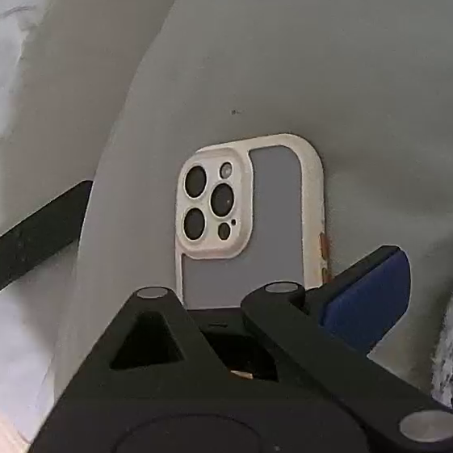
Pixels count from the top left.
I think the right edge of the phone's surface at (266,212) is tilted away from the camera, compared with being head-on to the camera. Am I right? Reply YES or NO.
NO
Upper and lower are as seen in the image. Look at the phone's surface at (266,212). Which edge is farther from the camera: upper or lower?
upper
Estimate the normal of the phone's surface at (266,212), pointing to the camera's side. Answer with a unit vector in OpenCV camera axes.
[-0.59, -0.17, -0.79]
